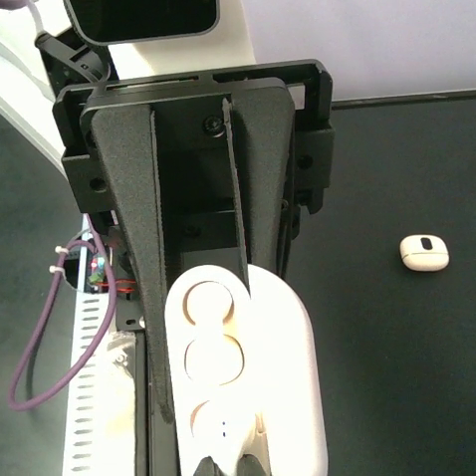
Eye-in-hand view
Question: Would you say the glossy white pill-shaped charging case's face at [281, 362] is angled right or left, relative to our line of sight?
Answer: left

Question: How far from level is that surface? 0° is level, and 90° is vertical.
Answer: 21 degrees

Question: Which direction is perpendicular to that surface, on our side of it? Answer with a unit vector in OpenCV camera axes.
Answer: [-0.26, -0.31, -0.92]

